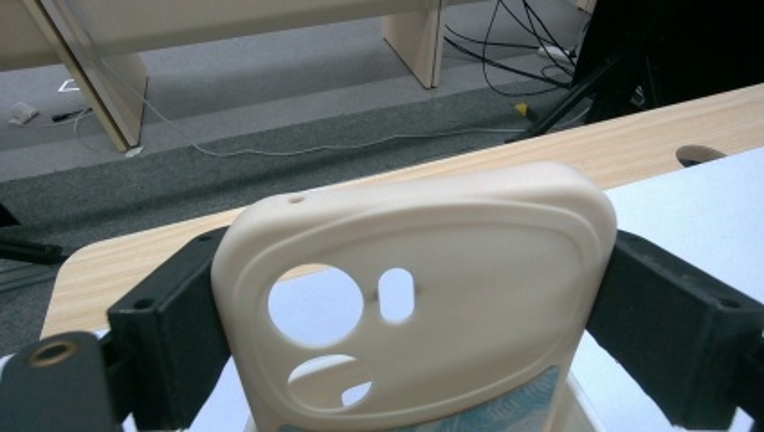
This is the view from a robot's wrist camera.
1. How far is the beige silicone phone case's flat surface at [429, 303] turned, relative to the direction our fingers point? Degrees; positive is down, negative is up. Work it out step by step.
Normal (right, down, forward): [0.13, 0.40, -0.91]
Fingers: [0.00, -0.30, 0.95]
Result: 6
